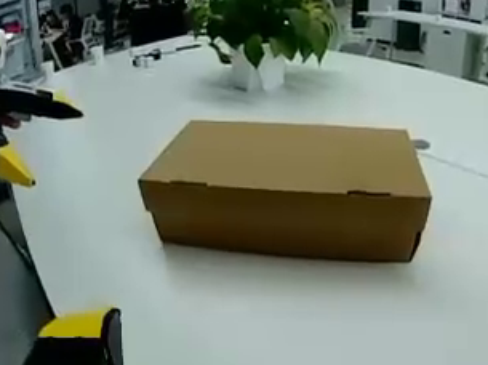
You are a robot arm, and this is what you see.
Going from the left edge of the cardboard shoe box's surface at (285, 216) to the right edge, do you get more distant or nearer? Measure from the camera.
Nearer
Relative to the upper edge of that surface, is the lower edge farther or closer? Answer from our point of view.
Farther
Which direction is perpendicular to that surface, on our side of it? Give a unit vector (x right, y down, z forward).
[-0.25, 0.57, -0.78]
